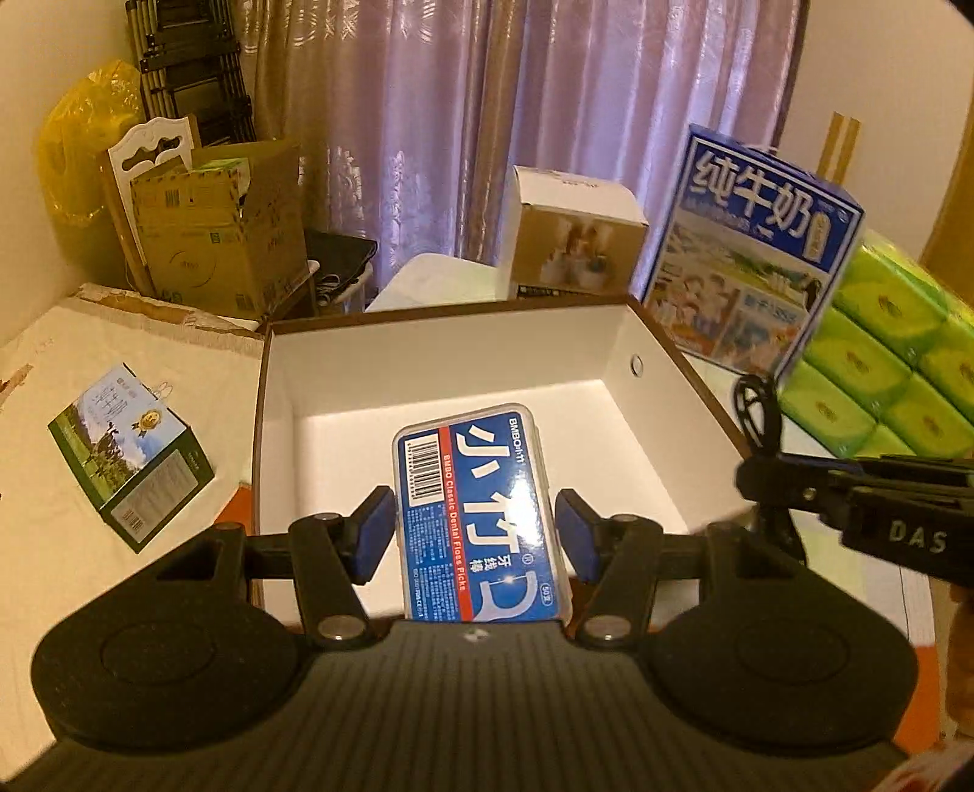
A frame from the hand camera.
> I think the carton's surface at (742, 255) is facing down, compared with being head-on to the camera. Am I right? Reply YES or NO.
YES
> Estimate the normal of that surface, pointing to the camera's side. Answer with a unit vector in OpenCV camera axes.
[-0.39, 0.63, -0.67]
